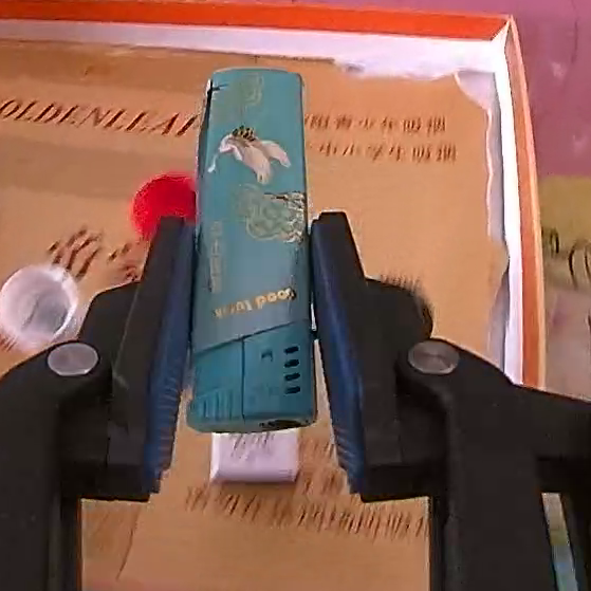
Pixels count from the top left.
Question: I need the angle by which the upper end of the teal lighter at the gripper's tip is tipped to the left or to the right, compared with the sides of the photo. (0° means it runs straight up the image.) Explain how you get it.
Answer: Ends: upper column 248, row 69; lower column 252, row 433
Result: to the left by 1°

